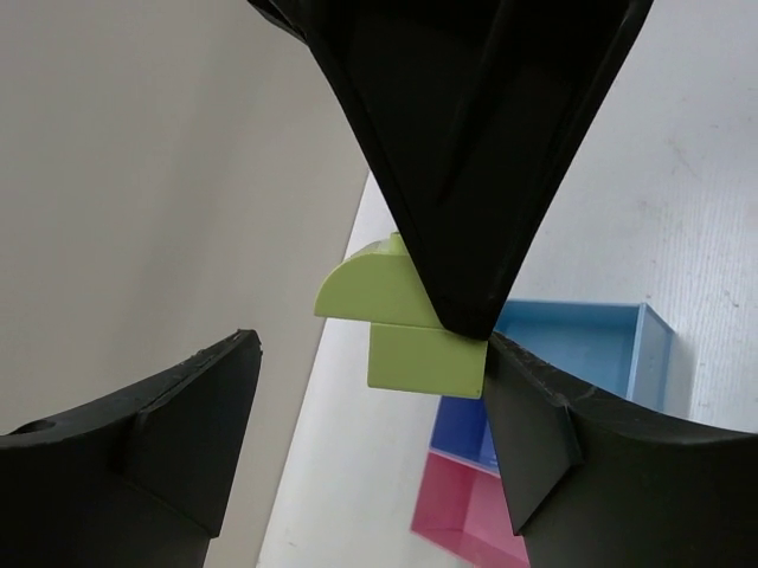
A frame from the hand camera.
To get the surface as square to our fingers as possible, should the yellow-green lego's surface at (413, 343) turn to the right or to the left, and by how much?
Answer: Turn it right by 6°.
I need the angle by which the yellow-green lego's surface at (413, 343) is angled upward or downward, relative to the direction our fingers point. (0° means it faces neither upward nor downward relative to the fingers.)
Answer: Up by 41°.
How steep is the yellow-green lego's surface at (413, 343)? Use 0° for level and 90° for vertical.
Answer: 51°.
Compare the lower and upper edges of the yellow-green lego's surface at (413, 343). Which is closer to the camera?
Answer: Upper.
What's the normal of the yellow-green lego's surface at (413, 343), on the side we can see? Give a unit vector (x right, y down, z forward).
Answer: (-0.09, 0.17, -0.98)
